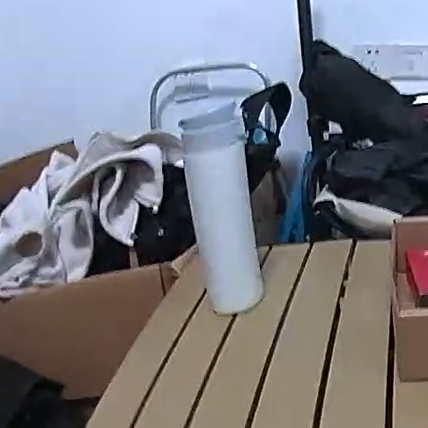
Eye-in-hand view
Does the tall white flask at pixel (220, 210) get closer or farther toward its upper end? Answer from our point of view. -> Closer.
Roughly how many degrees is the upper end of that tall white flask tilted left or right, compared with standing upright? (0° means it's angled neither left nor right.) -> Right by 1 deg.
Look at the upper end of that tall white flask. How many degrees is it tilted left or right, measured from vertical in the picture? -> Left by 8 deg.
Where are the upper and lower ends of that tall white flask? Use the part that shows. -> (209, 108) and (237, 313)
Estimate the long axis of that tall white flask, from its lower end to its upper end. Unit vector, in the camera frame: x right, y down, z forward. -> [-0.19, -0.93, -0.31]
